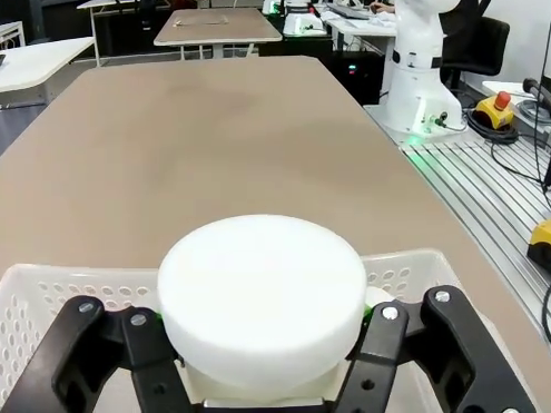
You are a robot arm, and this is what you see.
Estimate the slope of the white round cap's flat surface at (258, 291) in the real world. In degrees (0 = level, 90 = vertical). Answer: 3°.
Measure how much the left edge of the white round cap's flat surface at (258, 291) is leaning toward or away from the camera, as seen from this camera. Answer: 3° away from the camera.
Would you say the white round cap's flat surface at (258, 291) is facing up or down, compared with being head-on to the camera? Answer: Up.
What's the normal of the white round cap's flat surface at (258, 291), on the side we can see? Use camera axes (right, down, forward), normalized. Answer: x=-0.02, y=-0.80, z=-0.59
